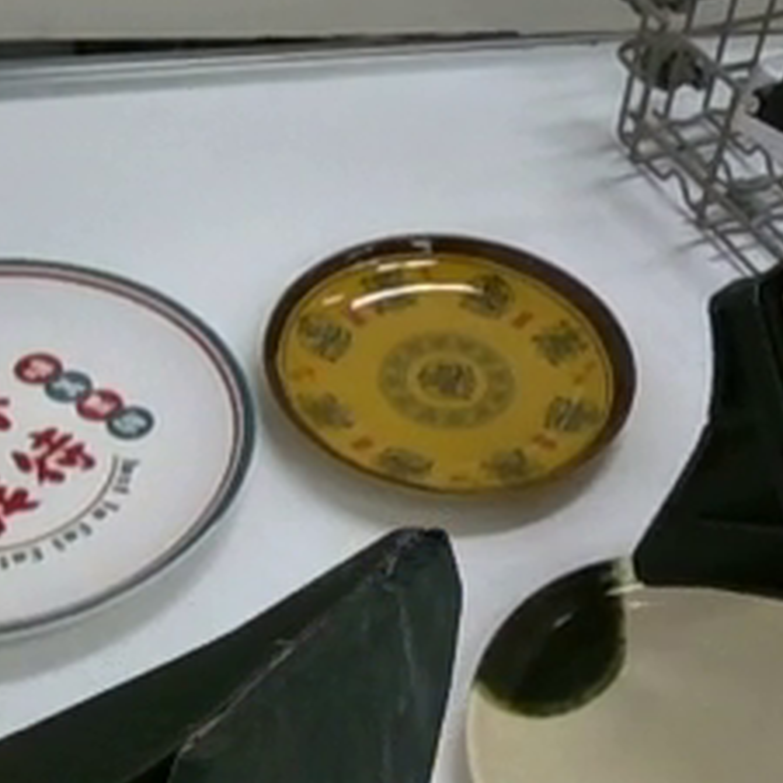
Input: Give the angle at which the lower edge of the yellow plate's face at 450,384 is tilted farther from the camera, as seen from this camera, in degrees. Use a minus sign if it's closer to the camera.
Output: -43
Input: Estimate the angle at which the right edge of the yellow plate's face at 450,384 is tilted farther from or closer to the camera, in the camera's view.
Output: farther by 6 degrees
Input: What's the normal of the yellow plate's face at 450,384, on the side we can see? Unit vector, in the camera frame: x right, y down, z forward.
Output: (0.05, -0.68, -0.73)
